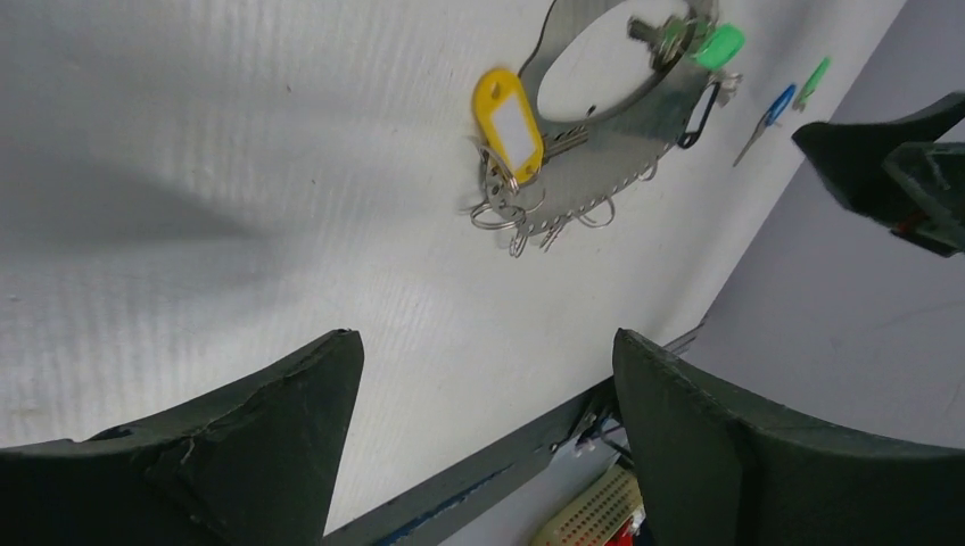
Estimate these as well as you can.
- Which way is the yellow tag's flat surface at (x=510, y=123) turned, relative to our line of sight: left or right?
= right
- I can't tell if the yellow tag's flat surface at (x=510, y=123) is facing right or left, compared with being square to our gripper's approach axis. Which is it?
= right
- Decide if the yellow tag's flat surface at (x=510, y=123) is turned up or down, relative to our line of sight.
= down
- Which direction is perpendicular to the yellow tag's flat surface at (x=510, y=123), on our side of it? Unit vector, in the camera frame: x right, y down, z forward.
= (0.68, 0.43, -0.60)
